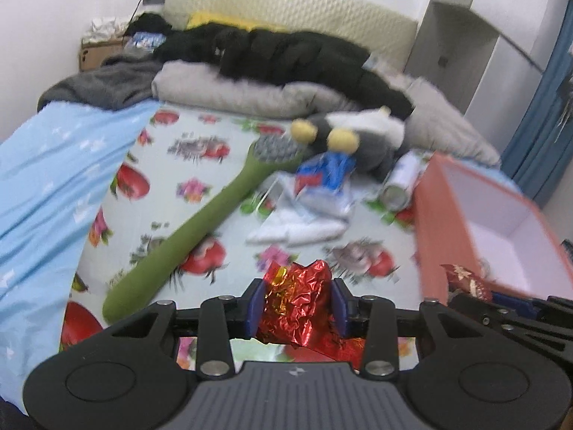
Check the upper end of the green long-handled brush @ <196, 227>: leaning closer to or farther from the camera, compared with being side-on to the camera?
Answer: farther
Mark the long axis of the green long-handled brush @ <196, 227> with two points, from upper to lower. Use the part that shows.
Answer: <292, 136> and <109, 325>
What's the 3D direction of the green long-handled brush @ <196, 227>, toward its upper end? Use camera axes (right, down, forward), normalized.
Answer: (0.38, -0.56, 0.74)
